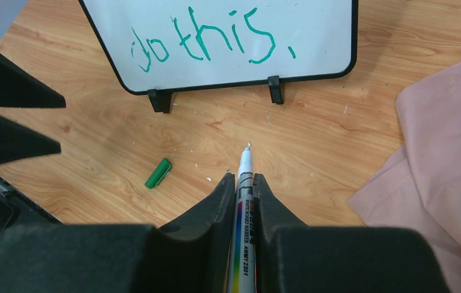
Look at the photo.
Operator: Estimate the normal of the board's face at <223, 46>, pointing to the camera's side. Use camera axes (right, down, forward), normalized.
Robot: [-0.29, 0.61, -0.74]
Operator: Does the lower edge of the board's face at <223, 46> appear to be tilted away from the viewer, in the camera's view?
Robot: yes
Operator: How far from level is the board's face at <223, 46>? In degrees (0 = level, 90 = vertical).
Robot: 55 deg
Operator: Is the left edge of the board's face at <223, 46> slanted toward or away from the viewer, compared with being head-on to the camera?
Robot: away
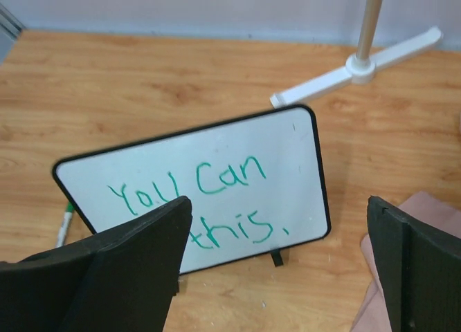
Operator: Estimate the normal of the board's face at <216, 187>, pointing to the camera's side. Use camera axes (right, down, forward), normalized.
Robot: [0.00, 0.49, -0.87]
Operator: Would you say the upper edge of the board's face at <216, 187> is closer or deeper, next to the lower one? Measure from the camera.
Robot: closer
